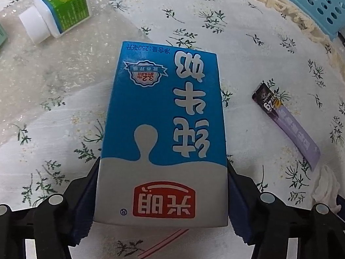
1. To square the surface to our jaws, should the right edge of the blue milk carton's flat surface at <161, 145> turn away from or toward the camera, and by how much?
Turn it toward the camera by 7 degrees.
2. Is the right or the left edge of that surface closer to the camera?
Left.
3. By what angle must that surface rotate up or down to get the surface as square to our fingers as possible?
Turn it down by 41 degrees.
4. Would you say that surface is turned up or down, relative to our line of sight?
Up.
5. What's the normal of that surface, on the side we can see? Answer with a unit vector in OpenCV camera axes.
[0.19, -0.34, -0.92]
